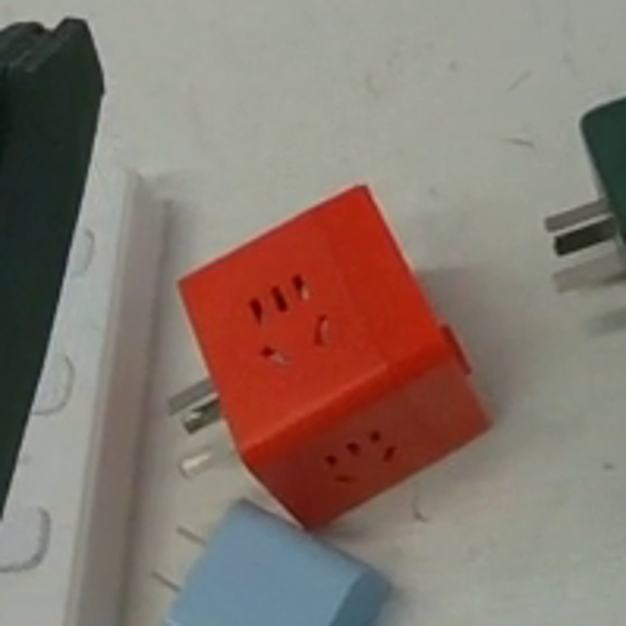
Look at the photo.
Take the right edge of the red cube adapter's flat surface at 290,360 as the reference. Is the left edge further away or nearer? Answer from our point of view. further away
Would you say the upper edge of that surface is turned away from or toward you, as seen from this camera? away
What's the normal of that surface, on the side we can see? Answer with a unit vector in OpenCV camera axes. x=-0.28, y=-0.42, z=-0.86
